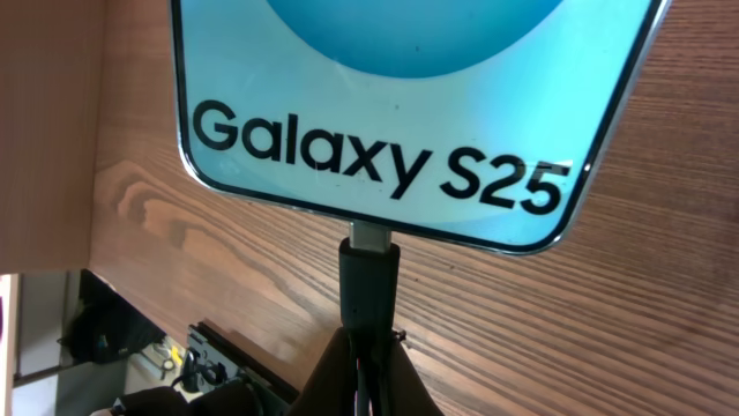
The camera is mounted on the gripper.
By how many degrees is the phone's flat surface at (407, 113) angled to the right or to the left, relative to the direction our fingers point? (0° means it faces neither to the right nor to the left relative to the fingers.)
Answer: 10 deg left
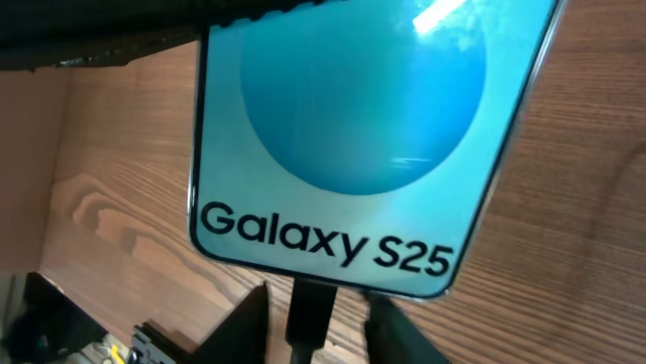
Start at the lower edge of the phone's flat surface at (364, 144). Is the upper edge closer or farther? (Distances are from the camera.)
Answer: closer
